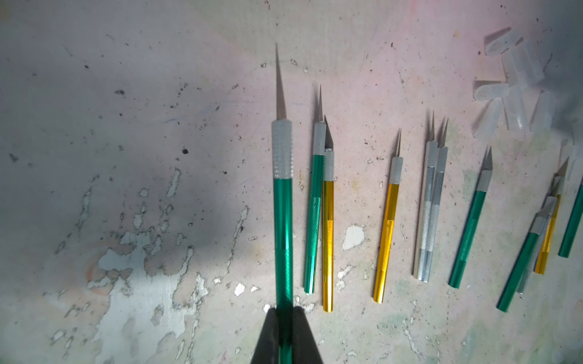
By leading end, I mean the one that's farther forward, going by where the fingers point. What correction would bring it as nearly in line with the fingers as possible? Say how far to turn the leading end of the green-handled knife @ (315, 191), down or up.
Turn it 71° down.

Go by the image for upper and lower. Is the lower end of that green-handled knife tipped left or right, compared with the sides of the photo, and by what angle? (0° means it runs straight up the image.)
4° left.

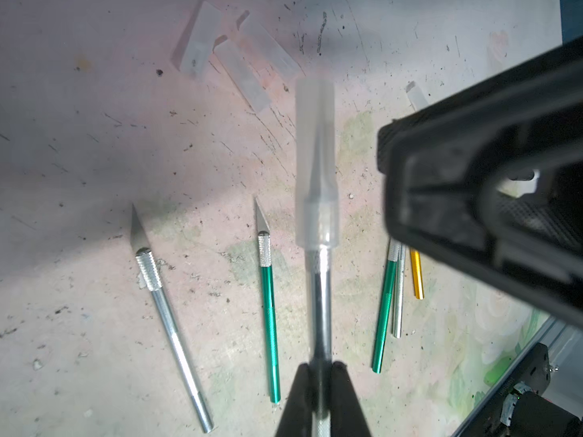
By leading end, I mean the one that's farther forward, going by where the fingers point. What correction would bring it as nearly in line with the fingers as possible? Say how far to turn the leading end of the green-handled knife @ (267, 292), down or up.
Turn it 70° down.

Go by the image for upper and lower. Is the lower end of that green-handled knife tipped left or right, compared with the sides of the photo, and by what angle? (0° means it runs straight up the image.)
4° right.

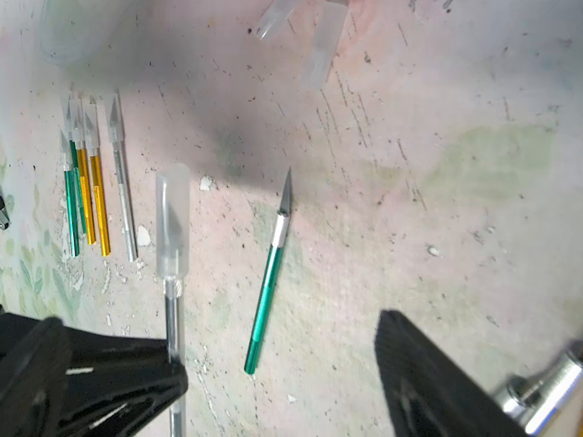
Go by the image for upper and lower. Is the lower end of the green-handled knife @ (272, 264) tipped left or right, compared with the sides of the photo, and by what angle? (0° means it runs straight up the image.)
12° left.

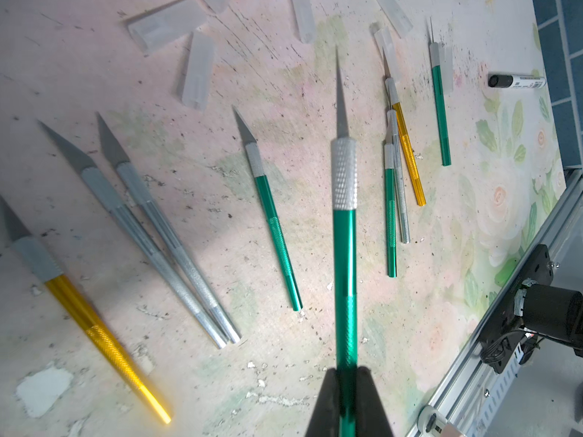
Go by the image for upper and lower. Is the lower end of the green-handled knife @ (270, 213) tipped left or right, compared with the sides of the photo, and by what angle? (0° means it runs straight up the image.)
16° right.

